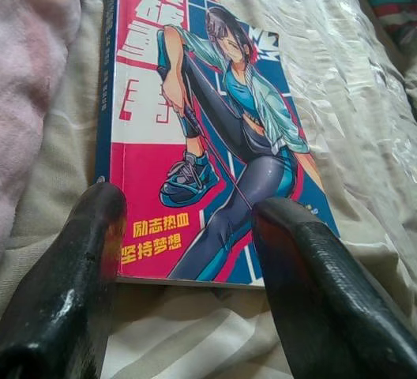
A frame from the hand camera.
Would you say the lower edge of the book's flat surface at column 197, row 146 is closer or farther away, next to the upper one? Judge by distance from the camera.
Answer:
Closer
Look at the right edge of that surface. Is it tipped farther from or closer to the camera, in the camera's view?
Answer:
Farther
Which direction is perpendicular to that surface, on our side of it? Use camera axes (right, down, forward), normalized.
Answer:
x=0.61, y=-0.39, z=-0.69
